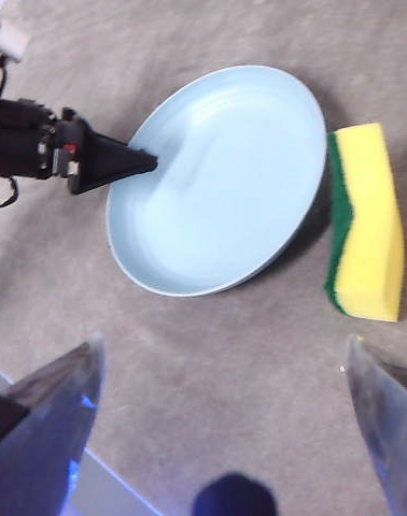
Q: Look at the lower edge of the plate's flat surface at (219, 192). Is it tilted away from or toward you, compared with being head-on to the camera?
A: Toward.
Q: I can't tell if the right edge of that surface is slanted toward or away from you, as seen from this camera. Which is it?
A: Toward.
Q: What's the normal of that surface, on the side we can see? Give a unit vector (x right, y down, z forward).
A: (-0.55, -0.34, -0.76)
